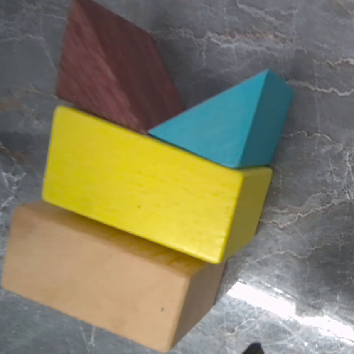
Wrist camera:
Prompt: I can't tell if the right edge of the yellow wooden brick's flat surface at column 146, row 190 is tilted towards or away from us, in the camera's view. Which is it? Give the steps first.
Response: Normal (right, down, forward): [-0.55, 0.08, -0.83]
Result: towards

